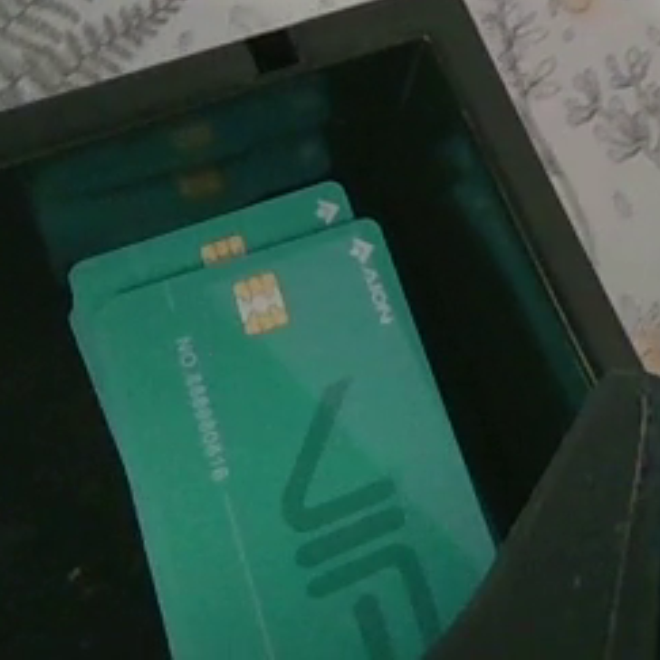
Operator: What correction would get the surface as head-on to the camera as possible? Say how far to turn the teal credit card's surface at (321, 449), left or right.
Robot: turn it left by 1°
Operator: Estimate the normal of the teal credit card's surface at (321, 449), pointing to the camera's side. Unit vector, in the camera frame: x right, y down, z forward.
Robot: [0.02, -0.20, -0.98]
